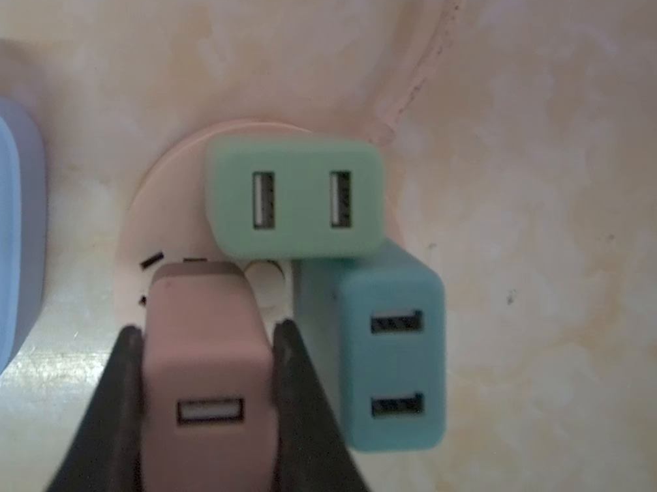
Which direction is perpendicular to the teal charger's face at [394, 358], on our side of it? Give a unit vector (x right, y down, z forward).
[0.29, 0.27, -0.92]
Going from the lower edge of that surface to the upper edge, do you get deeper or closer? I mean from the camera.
closer
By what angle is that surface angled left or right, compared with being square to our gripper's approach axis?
right by 1°
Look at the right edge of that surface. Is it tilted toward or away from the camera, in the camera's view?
away from the camera
